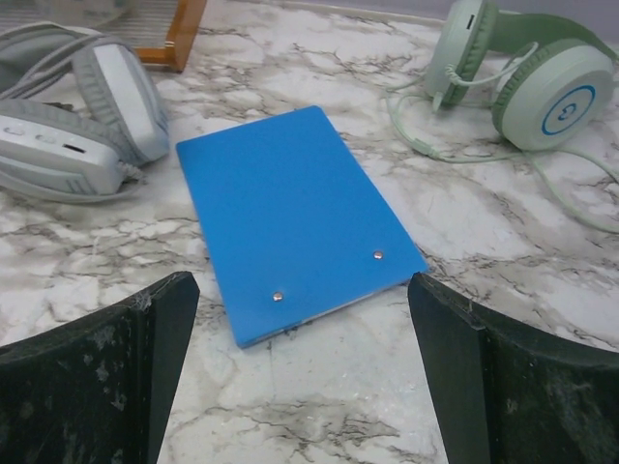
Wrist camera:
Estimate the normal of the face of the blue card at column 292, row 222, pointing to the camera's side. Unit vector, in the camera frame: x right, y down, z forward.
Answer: x=-0.03, y=-0.57, z=-0.82
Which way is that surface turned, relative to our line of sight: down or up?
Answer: Up.
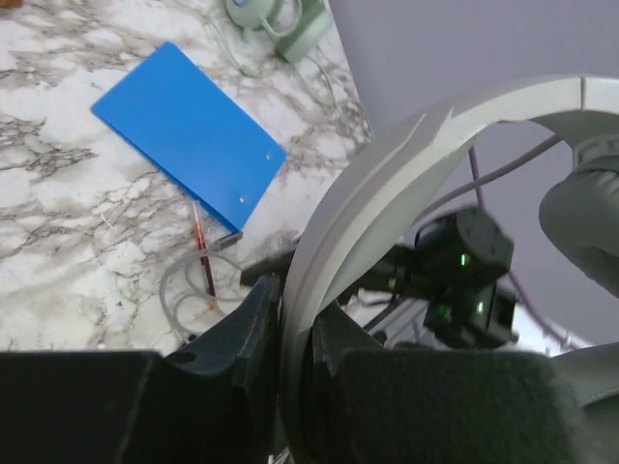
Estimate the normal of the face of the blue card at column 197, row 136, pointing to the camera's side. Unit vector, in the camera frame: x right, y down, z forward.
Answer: x=0.63, y=-0.22, z=-0.75
